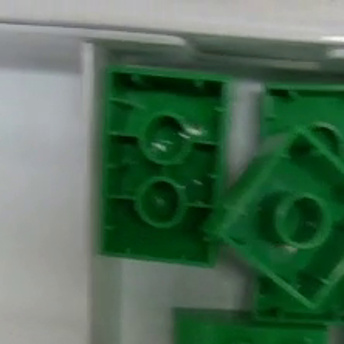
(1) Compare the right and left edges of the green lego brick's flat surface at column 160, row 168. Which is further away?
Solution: the left edge
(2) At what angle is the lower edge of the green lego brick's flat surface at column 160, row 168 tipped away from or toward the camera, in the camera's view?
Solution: 2° away from the camera
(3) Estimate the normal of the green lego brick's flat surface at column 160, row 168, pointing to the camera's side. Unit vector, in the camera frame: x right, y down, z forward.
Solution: x=-0.16, y=0.03, z=-0.99
